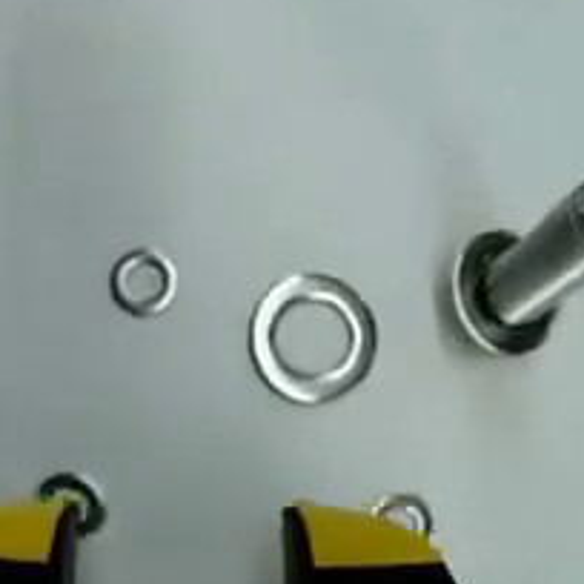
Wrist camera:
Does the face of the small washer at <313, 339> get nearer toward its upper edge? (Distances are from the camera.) No
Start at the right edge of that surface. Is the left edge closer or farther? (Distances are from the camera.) Closer
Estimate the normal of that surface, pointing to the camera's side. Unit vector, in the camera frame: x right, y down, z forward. x=0.14, y=-0.31, z=-0.94
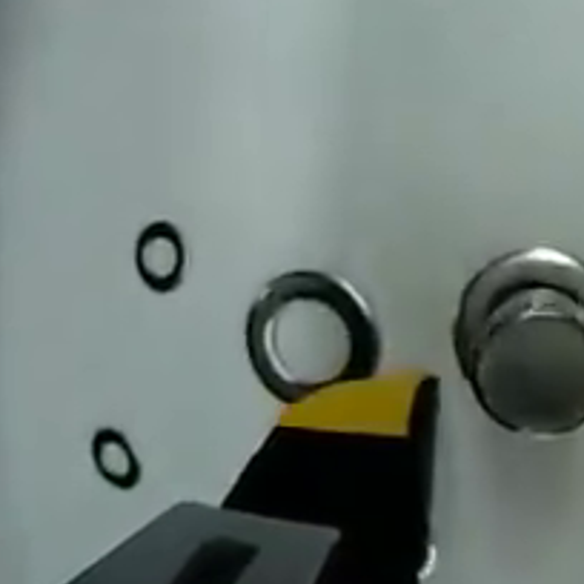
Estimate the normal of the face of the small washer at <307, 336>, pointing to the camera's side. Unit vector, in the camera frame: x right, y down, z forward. x=-0.39, y=0.02, z=-0.92
